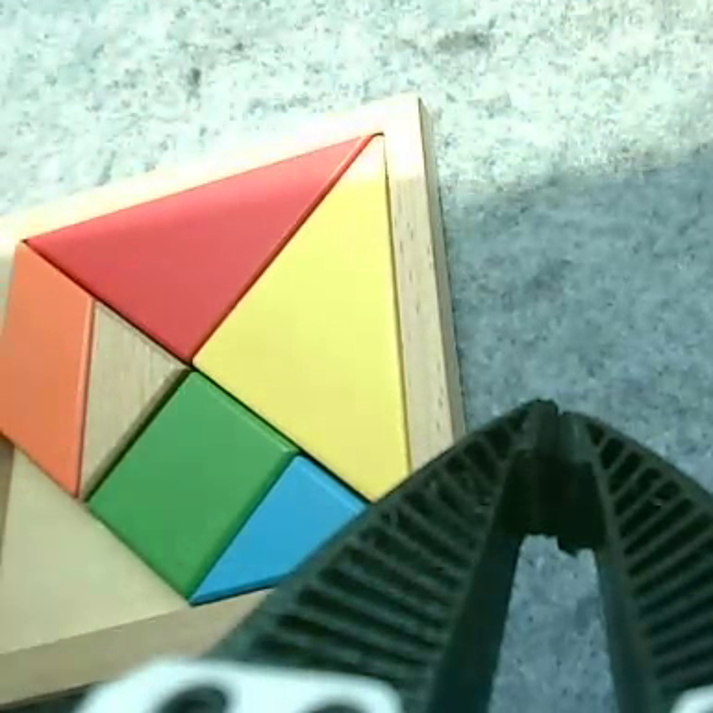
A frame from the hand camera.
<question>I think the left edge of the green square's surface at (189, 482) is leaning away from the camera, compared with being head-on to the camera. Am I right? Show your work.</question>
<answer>Normal (right, down, forward): [-0.48, -0.31, -0.82]
Result: yes</answer>
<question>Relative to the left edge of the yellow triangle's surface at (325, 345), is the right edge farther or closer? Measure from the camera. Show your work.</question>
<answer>Normal (right, down, forward): [-0.46, -0.33, -0.82]
Result: closer</answer>
